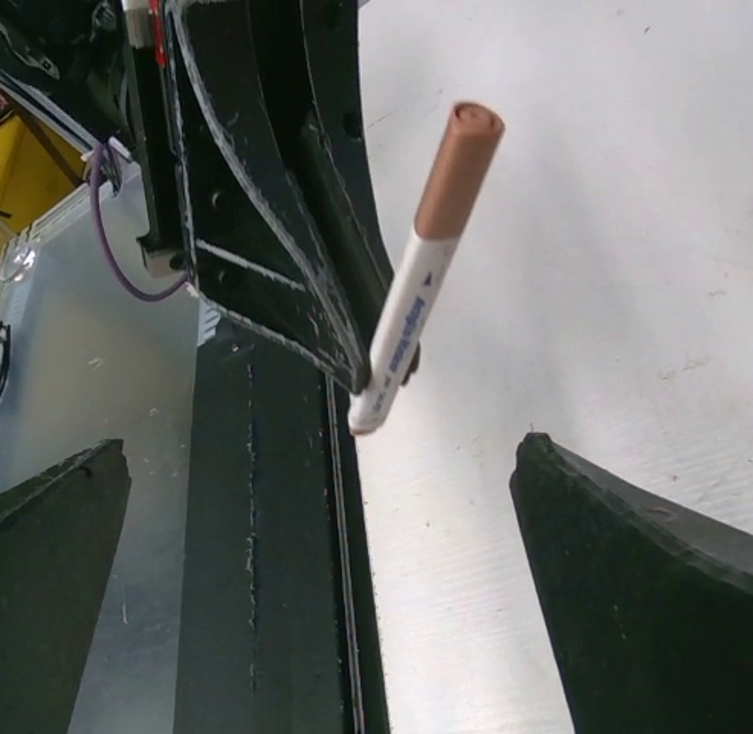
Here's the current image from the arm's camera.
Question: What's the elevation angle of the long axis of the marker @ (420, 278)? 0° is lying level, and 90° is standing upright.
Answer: 45°.

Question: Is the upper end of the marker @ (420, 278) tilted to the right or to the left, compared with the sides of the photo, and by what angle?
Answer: 20° to the right.

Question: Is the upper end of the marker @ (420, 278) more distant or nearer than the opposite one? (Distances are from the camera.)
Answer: Nearer.

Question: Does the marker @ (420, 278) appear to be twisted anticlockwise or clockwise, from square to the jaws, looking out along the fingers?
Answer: Clockwise.

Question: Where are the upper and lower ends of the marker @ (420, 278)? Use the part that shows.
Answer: (481, 105) and (363, 438)

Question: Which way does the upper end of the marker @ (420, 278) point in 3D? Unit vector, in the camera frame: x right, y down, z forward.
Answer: x=0.22, y=-0.66, z=-0.72

